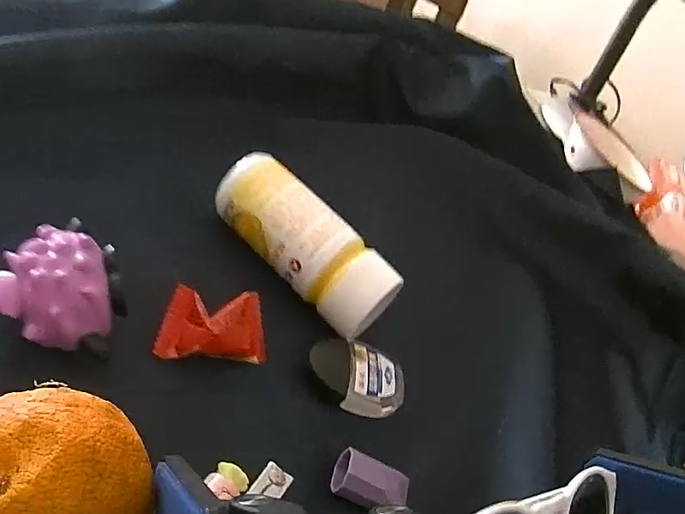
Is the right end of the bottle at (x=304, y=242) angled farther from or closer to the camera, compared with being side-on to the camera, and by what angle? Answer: 16 degrees closer to the camera
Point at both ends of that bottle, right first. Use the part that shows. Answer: (x=377, y=317) and (x=228, y=170)
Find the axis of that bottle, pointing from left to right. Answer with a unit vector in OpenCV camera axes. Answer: [0.70, 0.68, -0.21]
